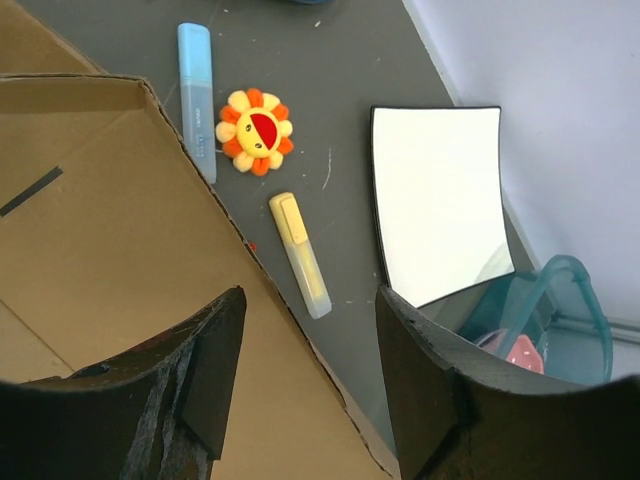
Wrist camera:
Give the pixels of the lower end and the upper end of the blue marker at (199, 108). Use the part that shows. (204, 183) and (193, 23)
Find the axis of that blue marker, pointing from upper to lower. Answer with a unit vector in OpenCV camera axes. (0.04, 0.99, 0.11)
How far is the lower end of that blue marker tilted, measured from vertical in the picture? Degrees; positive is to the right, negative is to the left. 4
